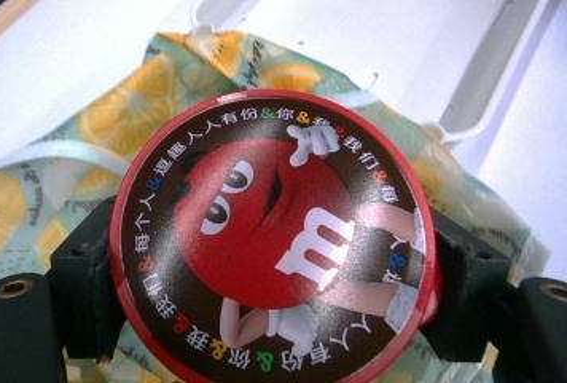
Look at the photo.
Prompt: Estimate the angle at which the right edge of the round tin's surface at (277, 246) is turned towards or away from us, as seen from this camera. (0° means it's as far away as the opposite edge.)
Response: 4 degrees away.

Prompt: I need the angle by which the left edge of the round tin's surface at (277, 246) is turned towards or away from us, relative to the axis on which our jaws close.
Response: 4 degrees away.

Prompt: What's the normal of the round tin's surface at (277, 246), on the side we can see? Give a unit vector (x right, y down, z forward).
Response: (0.09, -0.28, -0.96)

